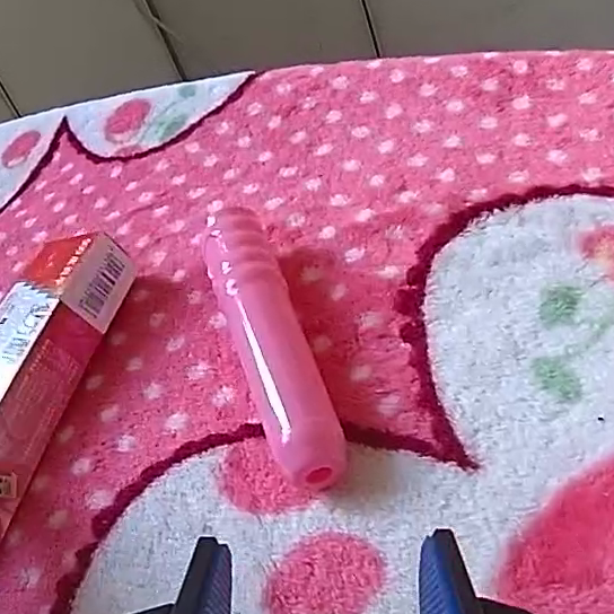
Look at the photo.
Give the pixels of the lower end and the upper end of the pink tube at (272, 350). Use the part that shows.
(322, 491) and (223, 209)
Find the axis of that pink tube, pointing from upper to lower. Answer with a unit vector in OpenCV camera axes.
x=0.28, y=0.69, z=-0.67
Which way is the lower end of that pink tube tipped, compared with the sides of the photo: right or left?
Right
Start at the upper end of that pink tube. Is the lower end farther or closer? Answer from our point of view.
Closer
